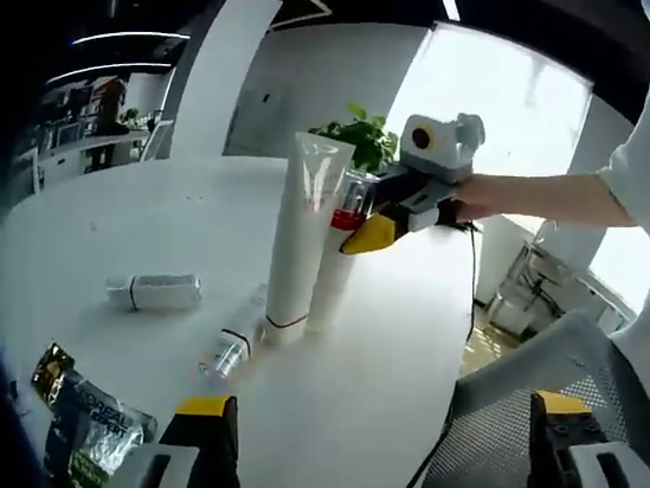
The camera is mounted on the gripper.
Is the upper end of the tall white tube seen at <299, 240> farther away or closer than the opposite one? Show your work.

Ends: upper <325, 137>; lower <284, 345>
Axis, lower to upper (right, down, forward): [0.22, -0.90, -0.38]
Result: closer

